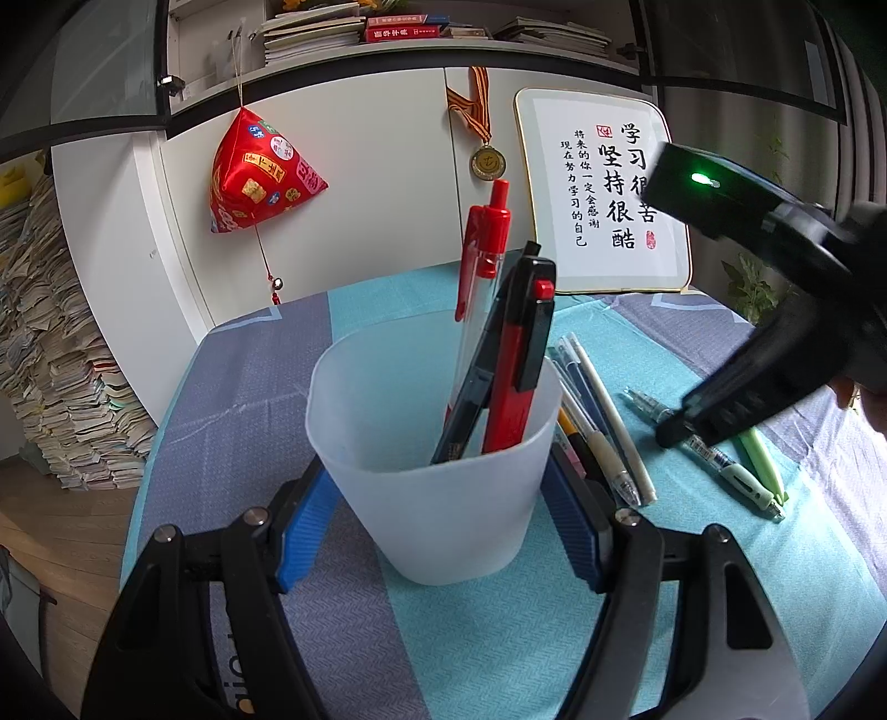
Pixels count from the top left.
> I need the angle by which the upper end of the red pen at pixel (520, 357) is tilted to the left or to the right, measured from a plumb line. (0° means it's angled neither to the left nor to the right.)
Right by 7°.
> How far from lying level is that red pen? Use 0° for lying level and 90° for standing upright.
72°.
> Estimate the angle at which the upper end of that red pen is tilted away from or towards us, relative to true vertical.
Away by 17°.
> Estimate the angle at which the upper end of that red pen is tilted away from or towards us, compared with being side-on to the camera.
Towards by 22°.
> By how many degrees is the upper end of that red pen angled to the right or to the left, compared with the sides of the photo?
Right by 10°.
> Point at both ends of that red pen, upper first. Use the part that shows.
(536, 257) and (500, 456)
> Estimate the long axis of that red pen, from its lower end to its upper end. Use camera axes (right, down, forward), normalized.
(0.09, -0.92, -0.37)
